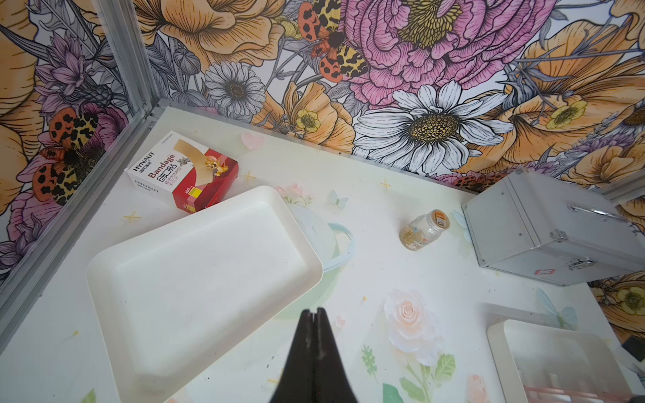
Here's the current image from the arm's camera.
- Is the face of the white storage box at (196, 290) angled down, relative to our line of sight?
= Nope
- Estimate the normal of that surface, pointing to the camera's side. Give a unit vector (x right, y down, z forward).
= x=0.31, y=-0.52, z=-0.80
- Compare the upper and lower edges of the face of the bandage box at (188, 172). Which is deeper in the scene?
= Upper
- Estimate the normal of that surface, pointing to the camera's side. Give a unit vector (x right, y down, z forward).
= x=0.30, y=-0.51, z=-0.80
